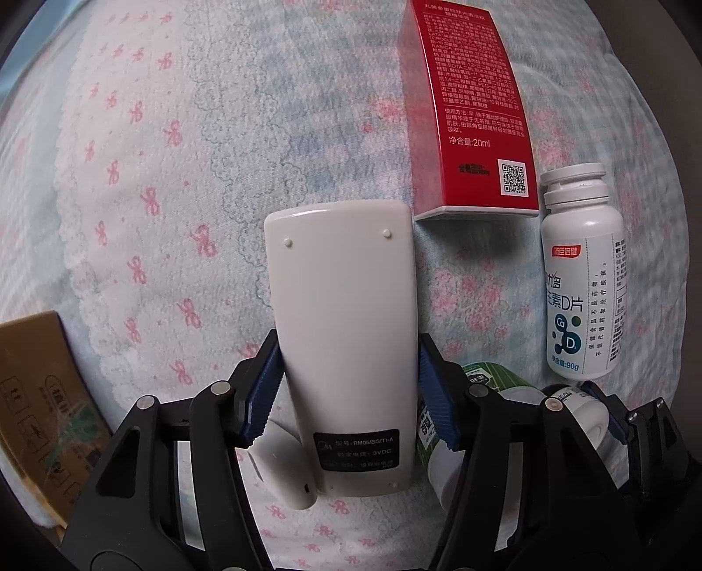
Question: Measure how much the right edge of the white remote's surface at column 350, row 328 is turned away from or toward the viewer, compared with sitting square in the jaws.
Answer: 2 deg toward the viewer

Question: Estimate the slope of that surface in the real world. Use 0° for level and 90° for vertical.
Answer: 5 deg

